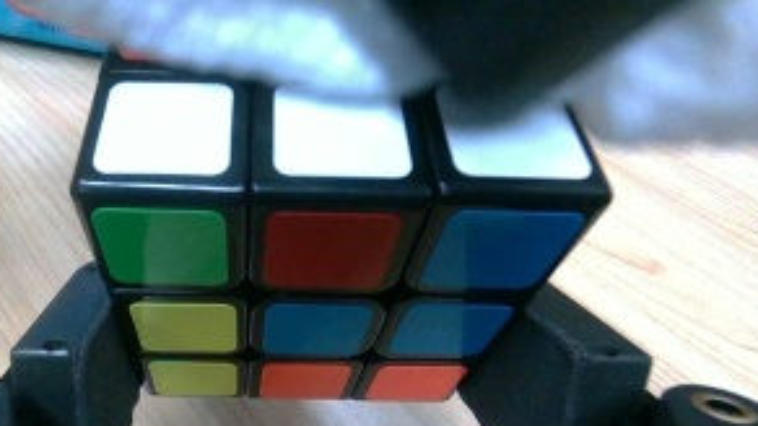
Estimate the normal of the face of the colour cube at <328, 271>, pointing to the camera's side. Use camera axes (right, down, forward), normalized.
(0.13, 0.72, -0.68)
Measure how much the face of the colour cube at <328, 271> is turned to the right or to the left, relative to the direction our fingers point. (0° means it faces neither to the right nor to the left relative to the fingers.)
to the left by 2 degrees
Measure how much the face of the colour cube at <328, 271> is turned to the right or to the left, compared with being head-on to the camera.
to the right by 6 degrees
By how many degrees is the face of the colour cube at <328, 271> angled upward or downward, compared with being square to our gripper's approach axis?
downward by 34 degrees
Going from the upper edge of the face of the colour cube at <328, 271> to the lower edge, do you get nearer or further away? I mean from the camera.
further away
